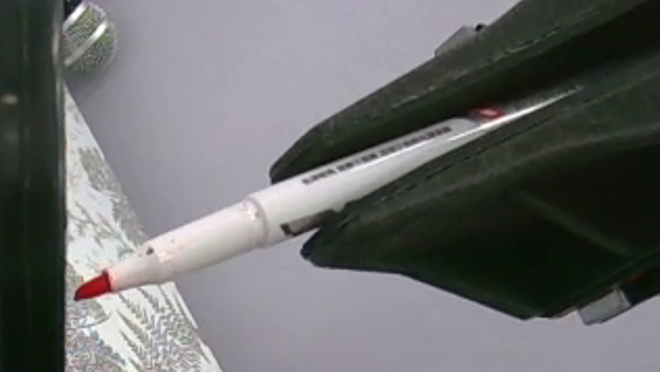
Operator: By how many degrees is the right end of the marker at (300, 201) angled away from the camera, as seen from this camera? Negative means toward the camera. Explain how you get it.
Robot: Ends: right (580, 78); left (77, 300)
Axis, left to right (right, down, forward): [0.81, -0.31, 0.50]
Result: 31
